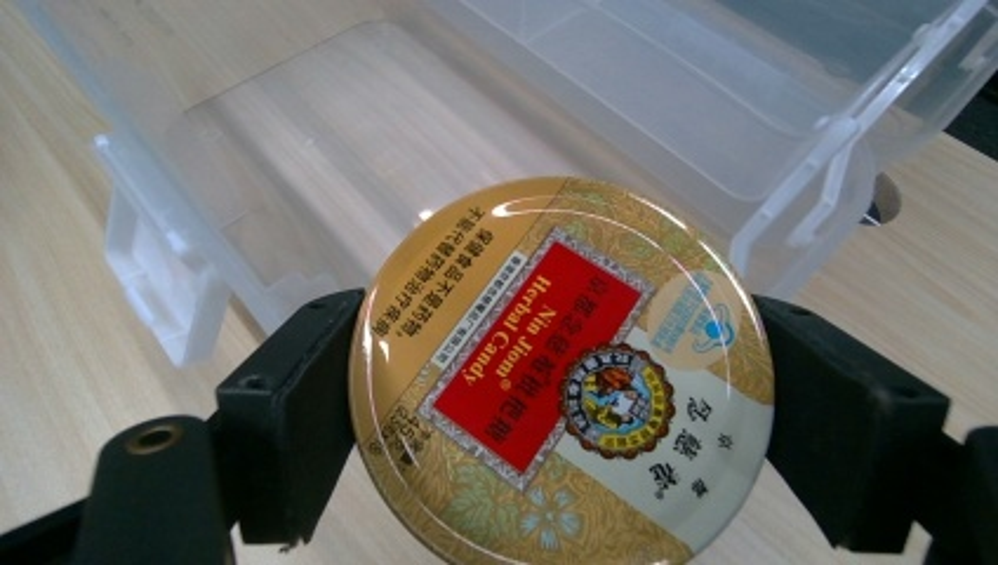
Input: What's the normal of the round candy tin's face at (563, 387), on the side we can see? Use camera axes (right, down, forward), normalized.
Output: (-0.04, -0.35, -0.94)
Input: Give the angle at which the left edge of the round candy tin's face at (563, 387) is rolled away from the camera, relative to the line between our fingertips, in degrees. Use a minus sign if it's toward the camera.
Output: 3
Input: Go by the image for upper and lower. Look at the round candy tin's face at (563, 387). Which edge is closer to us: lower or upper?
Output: lower
